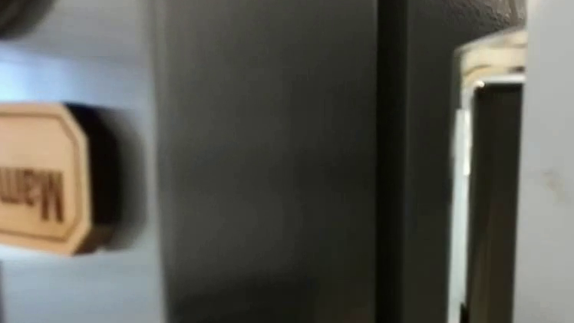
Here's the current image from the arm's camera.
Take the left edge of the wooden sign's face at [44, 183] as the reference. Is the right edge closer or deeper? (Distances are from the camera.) closer
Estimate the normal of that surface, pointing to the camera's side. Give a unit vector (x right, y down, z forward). [-0.68, -0.02, -0.73]
